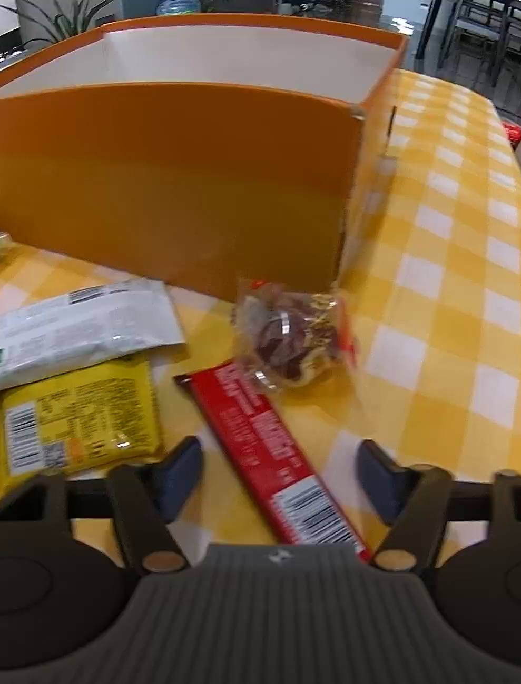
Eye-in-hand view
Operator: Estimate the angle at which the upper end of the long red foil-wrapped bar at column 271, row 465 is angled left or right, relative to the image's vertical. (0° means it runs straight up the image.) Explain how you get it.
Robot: Ends: upper column 201, row 361; lower column 346, row 565
Result: 35 deg left.
